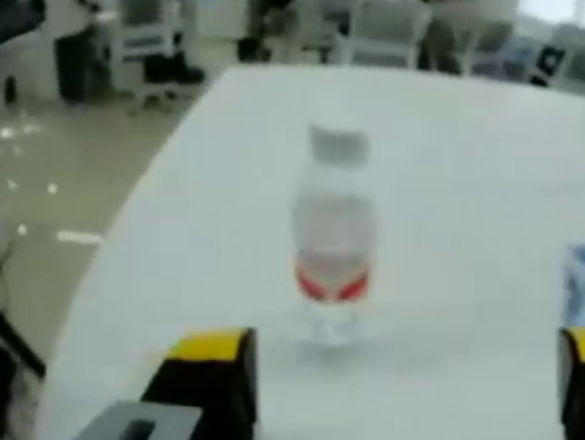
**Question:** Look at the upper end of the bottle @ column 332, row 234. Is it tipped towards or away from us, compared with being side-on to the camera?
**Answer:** Towards.

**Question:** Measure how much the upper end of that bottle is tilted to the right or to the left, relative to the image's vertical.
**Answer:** 0 deg.

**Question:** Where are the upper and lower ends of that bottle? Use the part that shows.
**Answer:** column 334, row 123 and column 335, row 345

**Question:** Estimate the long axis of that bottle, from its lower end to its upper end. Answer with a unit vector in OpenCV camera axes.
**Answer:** (-0.04, -0.88, -0.47)

